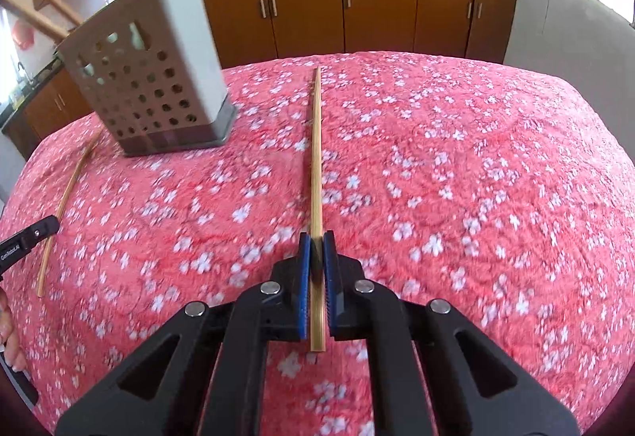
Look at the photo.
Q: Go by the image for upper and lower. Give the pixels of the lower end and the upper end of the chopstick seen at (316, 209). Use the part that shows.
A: (317, 351) and (316, 66)
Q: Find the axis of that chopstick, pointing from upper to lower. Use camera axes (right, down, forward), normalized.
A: [0.00, 0.86, -0.51]
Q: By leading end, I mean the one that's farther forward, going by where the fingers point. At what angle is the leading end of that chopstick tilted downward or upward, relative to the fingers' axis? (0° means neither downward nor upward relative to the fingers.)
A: 35° up
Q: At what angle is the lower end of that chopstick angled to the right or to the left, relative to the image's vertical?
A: 0°
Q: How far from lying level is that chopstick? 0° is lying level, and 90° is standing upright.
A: 0°
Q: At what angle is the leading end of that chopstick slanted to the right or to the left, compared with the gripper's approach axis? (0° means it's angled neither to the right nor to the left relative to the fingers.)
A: 0°
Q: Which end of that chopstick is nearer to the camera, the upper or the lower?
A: Lower
